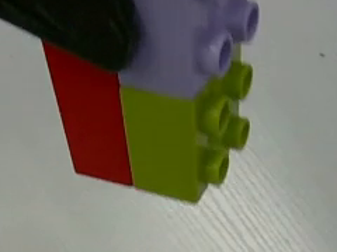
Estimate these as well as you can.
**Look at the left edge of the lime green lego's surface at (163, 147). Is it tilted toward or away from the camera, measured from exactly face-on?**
Away

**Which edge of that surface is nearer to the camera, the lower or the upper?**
The upper edge

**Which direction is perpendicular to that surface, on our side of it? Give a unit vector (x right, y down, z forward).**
x=-0.41, y=0.52, z=-0.75

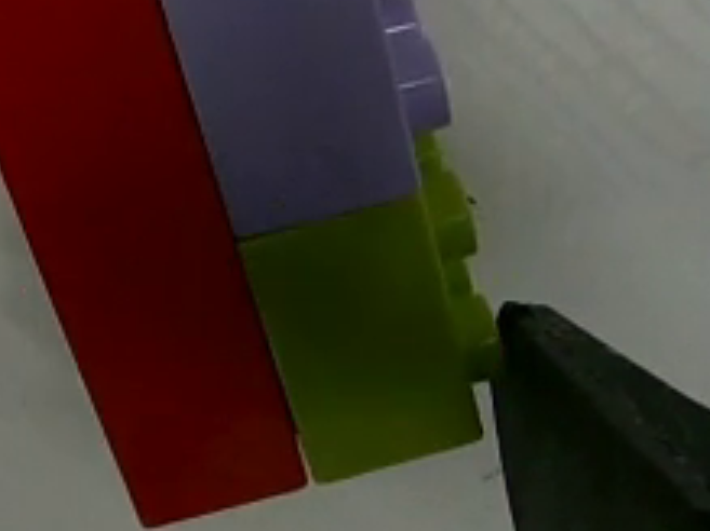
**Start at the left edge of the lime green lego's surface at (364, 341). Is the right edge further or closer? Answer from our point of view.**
Further

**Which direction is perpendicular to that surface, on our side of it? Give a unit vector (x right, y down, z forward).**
x=0.15, y=0.50, z=-0.85

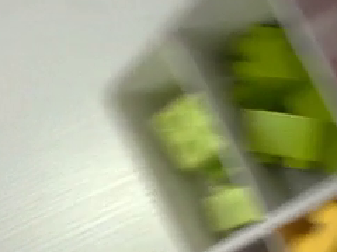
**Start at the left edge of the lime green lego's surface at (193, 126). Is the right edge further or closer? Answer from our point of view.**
Closer

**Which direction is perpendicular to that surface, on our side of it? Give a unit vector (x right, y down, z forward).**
x=-0.43, y=-0.07, z=-0.90

